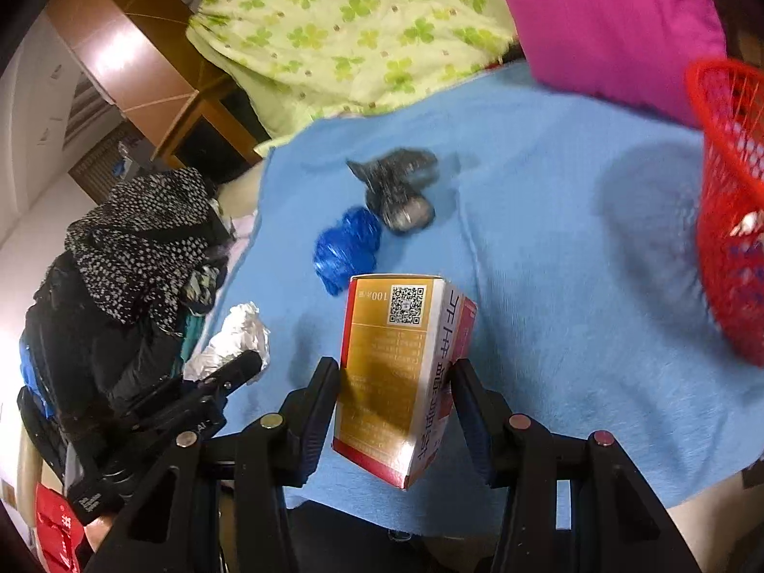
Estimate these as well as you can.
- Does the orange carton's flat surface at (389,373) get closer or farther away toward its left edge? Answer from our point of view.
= Farther away
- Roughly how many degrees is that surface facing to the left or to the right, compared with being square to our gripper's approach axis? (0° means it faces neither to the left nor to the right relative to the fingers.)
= Left by 34°
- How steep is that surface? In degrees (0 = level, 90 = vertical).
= 26°
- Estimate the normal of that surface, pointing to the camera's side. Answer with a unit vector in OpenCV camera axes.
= [-0.55, -0.10, -0.83]
